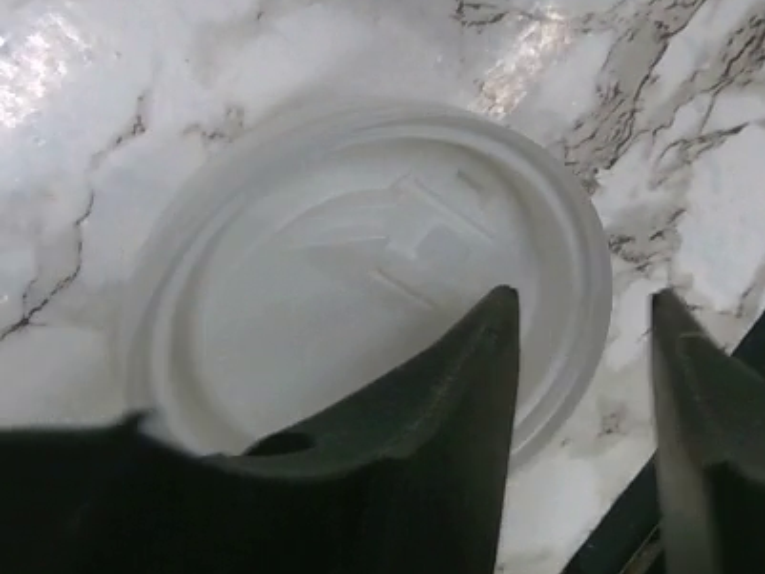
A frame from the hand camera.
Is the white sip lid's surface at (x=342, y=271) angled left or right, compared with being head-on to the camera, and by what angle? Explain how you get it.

Normal (right, down, forward): [0.16, 0.29, -0.94]
Result: 6 deg right

